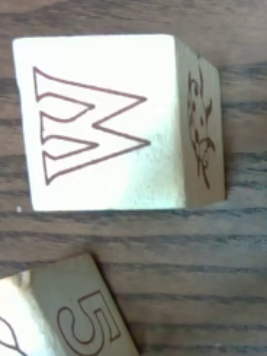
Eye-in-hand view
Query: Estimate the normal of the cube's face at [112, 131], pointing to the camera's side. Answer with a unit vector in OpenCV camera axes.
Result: x=-0.42, y=0.00, z=-0.91
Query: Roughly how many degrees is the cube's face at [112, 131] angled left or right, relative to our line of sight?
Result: 27° left
